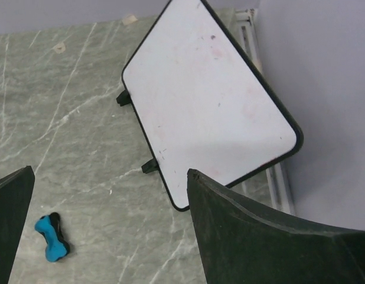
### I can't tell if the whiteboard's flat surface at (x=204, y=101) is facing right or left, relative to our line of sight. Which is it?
left

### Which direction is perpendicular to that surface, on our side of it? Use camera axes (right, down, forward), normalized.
[-0.67, 0.01, -0.74]

